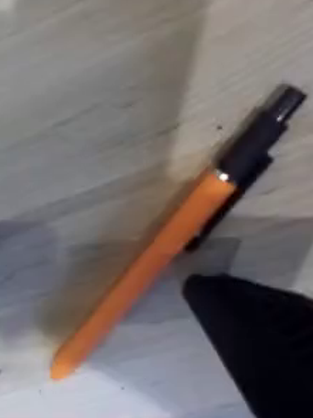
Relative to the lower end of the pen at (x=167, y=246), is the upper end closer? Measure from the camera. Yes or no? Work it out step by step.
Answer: Ends: upper (x=304, y=92); lower (x=51, y=377)
Axis, lower to upper (right, down, forward): (0.59, -0.76, -0.27)
Result: yes
